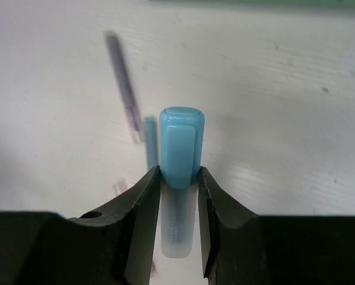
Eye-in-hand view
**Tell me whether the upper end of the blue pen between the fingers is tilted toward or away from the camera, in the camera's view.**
Toward

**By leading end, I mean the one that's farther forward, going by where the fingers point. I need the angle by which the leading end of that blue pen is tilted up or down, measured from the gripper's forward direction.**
64° up

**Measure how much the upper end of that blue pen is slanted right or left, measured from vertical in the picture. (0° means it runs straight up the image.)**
3° right

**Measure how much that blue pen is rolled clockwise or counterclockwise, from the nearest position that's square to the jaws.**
4° clockwise

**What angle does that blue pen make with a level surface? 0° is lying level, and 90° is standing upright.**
11°

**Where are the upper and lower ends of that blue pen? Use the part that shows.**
(183, 107) and (174, 257)

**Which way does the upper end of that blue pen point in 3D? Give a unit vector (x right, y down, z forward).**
[0.05, -0.91, -0.42]

